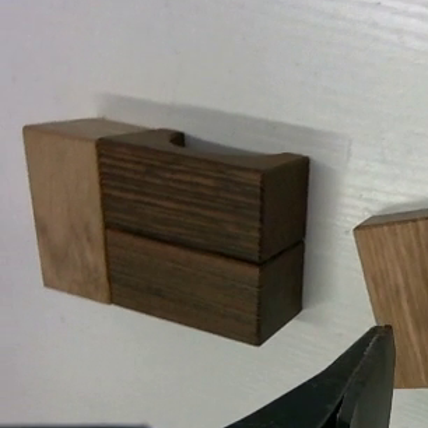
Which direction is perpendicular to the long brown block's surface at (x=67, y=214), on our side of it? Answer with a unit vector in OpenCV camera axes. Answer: x=-0.59, y=0.25, z=-0.76
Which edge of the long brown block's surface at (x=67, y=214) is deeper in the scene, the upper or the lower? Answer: the lower edge
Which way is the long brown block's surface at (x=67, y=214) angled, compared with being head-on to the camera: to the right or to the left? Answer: to the left
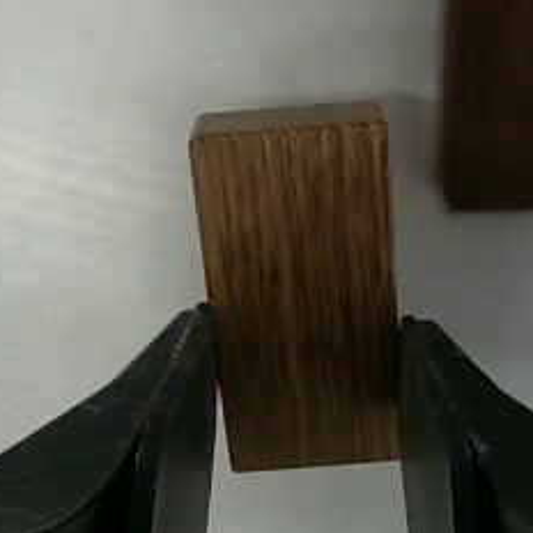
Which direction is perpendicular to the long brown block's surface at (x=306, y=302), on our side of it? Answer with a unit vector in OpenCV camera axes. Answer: x=-0.11, y=0.37, z=-0.92
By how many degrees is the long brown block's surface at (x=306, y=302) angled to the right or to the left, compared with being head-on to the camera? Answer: 5° to the left
